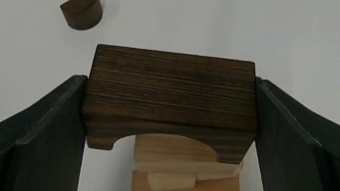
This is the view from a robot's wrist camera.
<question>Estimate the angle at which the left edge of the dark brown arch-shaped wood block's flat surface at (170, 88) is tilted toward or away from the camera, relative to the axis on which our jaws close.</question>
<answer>Toward by 4 deg</answer>
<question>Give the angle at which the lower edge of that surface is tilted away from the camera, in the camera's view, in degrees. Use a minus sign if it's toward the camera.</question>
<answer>-28</answer>
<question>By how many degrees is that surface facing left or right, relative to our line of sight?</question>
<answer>Right by 4 deg</answer>
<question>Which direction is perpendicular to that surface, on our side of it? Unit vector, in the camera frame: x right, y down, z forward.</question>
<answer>x=0.07, y=-0.44, z=-0.89</answer>
